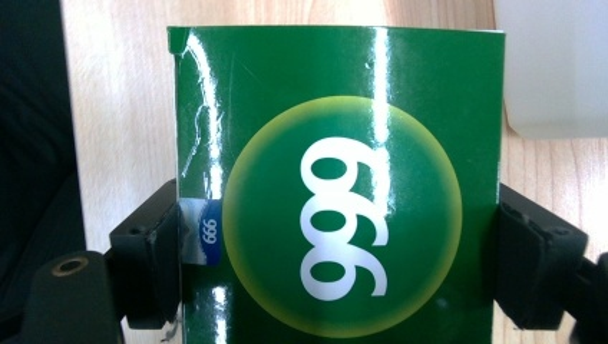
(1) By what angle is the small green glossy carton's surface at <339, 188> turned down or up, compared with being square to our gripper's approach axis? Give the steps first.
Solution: Normal (right, down, forward): [0.01, 0.11, -0.99]
Fingers: [-0.01, -0.31, 0.95]
Result: up by 12°
